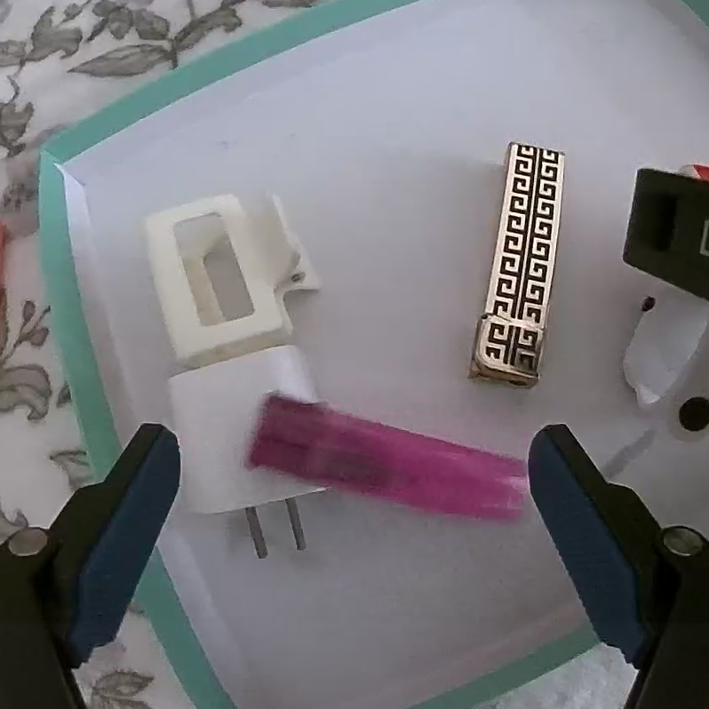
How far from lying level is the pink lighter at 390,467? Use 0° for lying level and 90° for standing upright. 20 degrees
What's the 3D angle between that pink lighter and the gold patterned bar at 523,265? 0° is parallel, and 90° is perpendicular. 89 degrees
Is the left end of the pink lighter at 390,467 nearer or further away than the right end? nearer
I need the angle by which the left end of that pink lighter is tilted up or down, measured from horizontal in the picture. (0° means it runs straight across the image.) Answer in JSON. {"direction": "up", "degrees": 15}
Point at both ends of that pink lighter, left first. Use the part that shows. 257,426 and 524,500
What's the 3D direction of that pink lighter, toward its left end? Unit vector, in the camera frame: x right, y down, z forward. (-0.93, -0.31, -0.17)
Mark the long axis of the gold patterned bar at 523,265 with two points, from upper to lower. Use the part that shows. 540,146 and 500,383
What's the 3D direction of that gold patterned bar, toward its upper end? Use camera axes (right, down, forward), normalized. (0.27, -0.94, 0.19)
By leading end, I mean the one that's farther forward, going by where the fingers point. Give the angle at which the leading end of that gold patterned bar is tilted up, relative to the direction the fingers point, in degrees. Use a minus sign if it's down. 57
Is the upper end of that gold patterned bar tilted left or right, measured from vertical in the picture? right
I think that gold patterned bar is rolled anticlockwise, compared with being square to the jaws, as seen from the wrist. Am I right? no
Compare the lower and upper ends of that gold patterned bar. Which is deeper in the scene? upper
